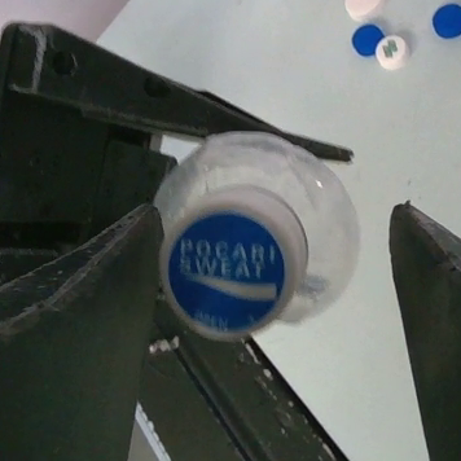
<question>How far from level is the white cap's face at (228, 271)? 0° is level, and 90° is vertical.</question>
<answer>31 deg</answer>
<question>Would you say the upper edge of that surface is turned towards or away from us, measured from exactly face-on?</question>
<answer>Towards</answer>
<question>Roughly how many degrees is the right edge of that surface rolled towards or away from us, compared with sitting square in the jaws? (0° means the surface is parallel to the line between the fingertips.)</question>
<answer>Towards by 4 deg</answer>
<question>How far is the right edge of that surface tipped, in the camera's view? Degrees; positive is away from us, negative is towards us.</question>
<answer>-10</answer>
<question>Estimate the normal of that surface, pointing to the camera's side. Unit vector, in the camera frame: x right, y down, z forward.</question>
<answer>x=-0.17, y=0.09, z=-0.98</answer>
